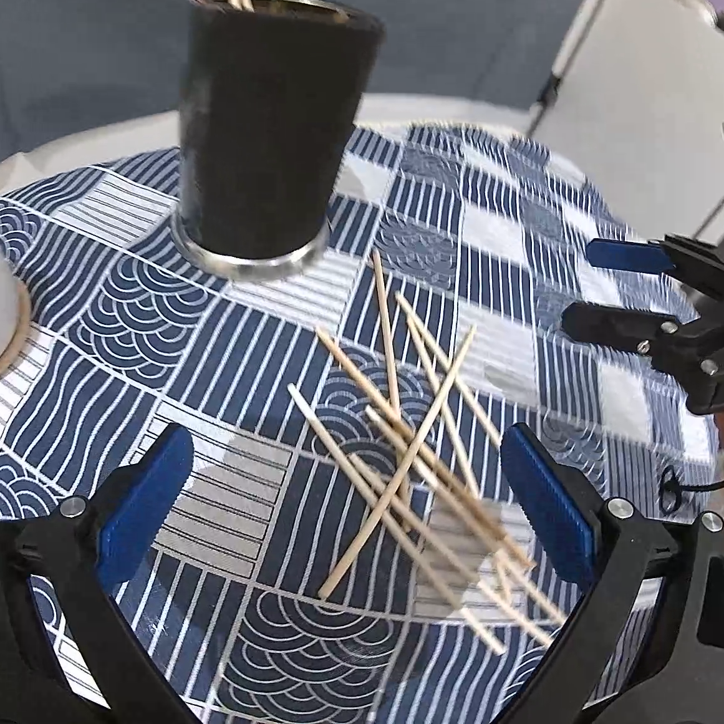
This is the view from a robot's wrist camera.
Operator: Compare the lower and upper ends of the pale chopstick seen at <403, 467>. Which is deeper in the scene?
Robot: the upper end
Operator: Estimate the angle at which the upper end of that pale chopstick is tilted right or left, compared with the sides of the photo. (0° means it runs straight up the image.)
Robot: 29 deg right
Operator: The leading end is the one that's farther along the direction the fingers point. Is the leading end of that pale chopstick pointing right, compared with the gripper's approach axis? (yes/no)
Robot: yes
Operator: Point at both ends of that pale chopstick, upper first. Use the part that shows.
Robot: <474, 327> and <321, 598>
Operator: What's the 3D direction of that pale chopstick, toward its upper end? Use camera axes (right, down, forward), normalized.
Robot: [0.49, -0.69, 0.54]
